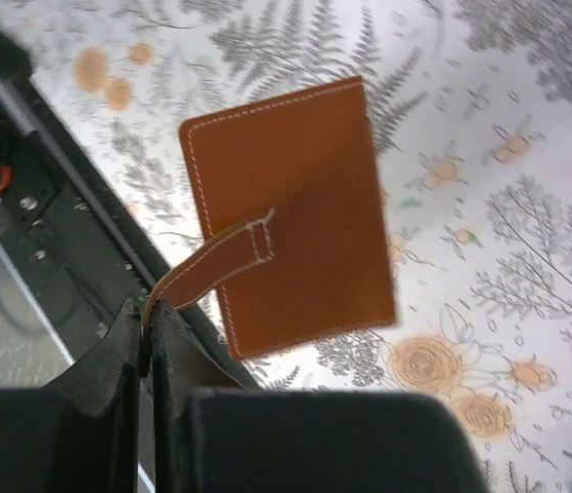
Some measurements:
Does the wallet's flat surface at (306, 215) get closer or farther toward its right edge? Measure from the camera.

farther

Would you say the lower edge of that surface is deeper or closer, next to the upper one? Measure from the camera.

deeper

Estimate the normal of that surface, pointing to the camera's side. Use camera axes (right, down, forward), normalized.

(0.36, 0.21, -0.91)

